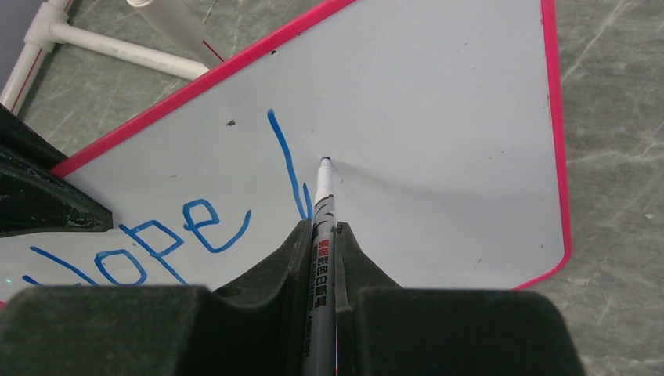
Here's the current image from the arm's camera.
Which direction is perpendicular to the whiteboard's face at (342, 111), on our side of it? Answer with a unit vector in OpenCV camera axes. x=0.17, y=0.57, z=-0.80
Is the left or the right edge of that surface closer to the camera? Left.
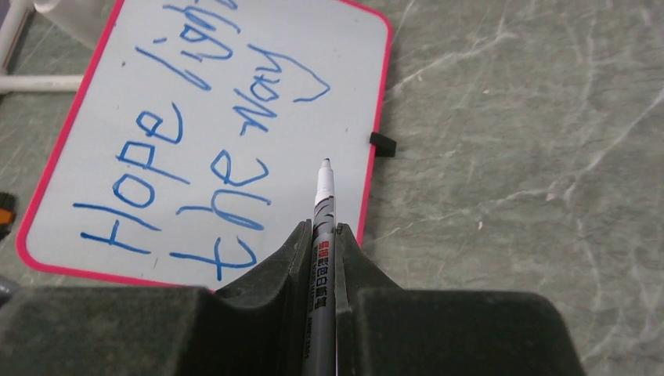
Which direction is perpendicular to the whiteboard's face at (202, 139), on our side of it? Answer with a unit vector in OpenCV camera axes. x=0.28, y=-0.20, z=-0.94
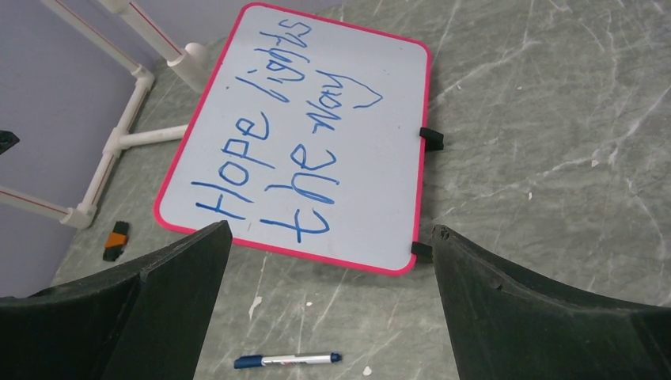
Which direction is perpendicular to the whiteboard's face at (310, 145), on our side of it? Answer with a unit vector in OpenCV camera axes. x=0.13, y=-0.41, z=-0.90
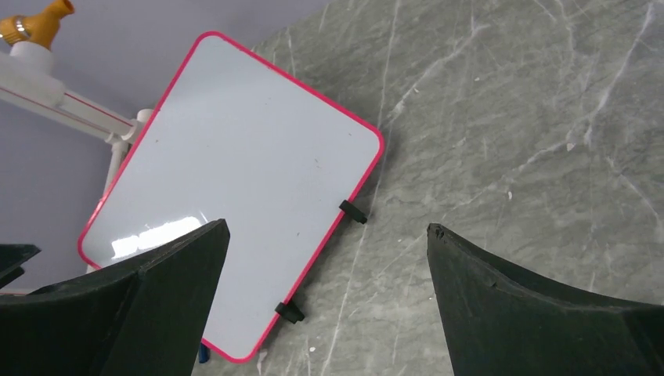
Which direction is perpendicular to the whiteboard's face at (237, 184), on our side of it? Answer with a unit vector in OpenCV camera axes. x=-0.08, y=0.01, z=-1.00
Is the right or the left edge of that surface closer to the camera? Right.
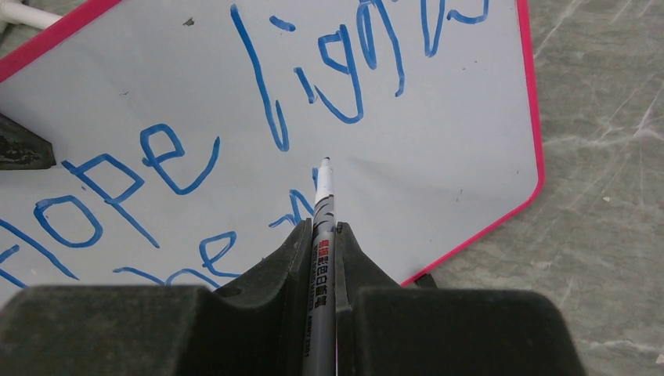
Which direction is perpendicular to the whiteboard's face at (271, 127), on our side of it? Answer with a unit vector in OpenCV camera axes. x=0.31, y=0.52, z=-0.79
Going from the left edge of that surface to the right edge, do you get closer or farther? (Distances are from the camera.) Farther.
